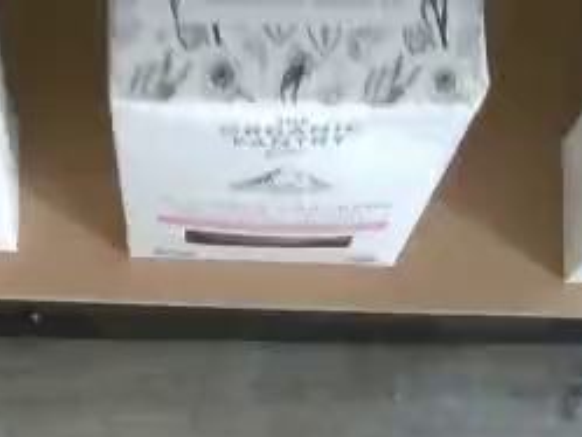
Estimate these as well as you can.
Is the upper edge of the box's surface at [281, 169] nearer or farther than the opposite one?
Nearer

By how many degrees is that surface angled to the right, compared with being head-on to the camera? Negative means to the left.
-1

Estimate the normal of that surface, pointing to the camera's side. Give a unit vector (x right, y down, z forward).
[0.00, 0.95, -0.30]

